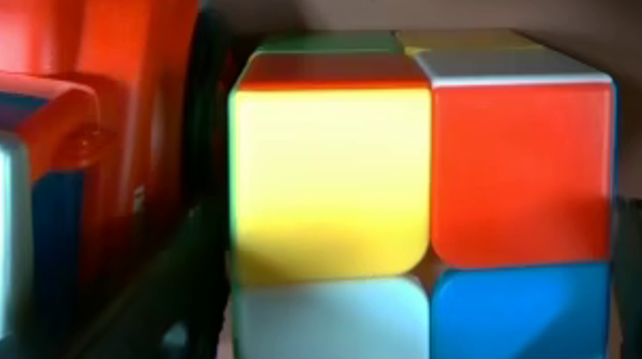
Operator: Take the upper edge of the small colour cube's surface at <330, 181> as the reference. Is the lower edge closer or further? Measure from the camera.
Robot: further
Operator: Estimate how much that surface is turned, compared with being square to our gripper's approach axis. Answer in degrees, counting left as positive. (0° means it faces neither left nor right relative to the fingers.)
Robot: -7
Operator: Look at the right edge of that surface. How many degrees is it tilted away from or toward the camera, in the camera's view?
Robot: 1 degree toward
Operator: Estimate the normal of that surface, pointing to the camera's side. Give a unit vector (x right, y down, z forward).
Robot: (-0.03, 0.29, -0.96)
